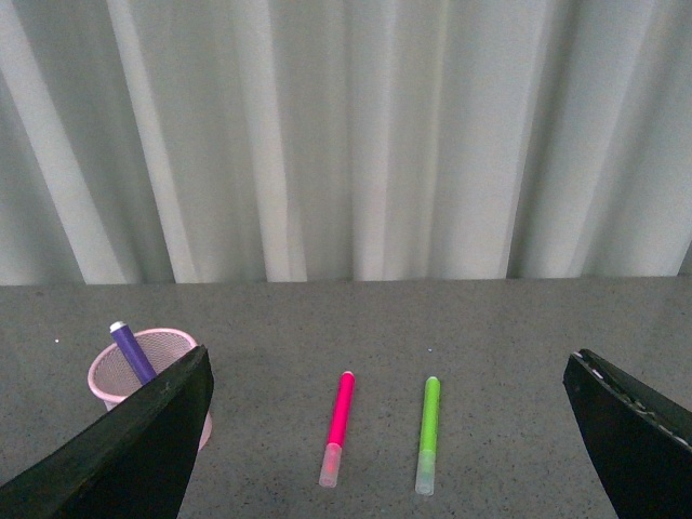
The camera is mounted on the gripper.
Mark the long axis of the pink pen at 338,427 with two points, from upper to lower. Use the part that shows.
349,371 and 326,487
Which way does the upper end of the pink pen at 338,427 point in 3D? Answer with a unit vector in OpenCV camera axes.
(0.15, -0.52, 0.84)
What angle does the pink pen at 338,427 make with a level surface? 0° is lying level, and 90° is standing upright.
3°
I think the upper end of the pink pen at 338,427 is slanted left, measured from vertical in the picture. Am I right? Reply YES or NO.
NO
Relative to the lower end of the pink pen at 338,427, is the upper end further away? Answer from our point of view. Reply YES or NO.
YES
